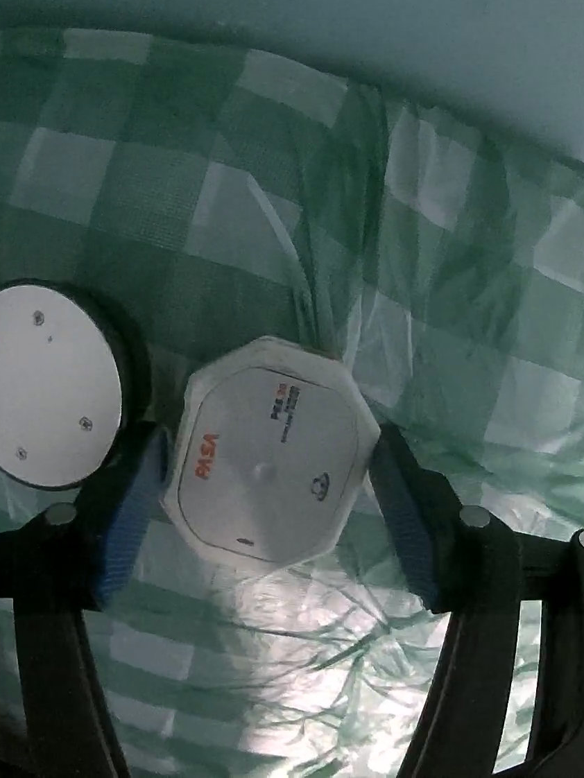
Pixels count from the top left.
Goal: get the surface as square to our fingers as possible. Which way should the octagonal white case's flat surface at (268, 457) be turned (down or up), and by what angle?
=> Turn it 12 degrees down
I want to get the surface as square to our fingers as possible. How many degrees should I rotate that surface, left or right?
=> Turn it 2 degrees right
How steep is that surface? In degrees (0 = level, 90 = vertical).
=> 1 degree
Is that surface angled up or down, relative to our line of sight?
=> Down
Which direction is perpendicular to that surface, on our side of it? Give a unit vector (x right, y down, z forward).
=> [0.02, 0.19, -0.98]
